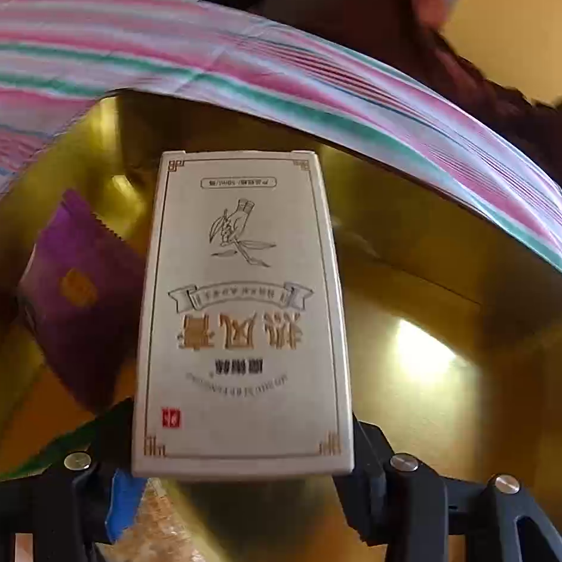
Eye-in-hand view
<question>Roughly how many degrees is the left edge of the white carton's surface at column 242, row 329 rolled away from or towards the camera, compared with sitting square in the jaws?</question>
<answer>towards the camera by 1 deg</answer>
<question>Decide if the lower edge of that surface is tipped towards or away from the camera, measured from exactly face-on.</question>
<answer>towards the camera</answer>
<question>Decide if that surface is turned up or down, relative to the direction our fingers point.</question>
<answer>up</answer>
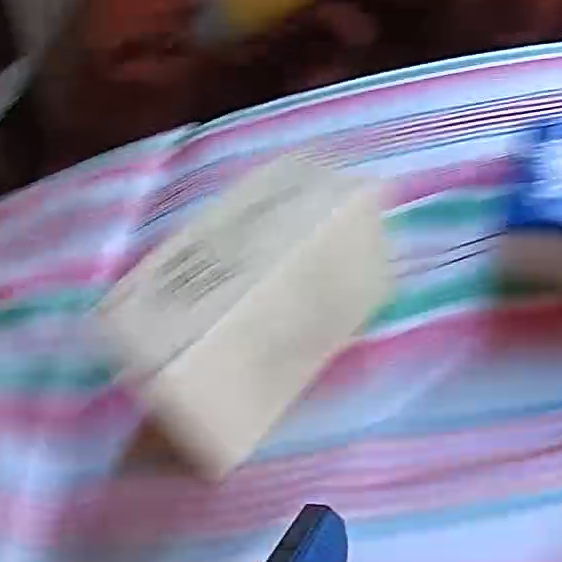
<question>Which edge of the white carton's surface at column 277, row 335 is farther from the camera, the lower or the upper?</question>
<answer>the lower edge</answer>
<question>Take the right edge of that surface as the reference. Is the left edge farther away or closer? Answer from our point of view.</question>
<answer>closer</answer>
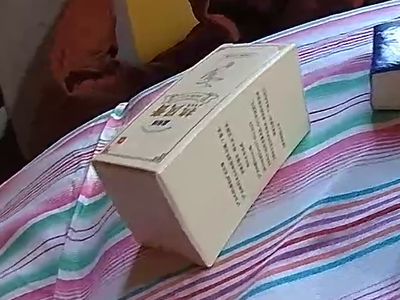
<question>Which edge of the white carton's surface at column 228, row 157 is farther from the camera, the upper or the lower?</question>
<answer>the lower edge</answer>
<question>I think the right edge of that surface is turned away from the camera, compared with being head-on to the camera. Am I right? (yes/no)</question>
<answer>yes</answer>
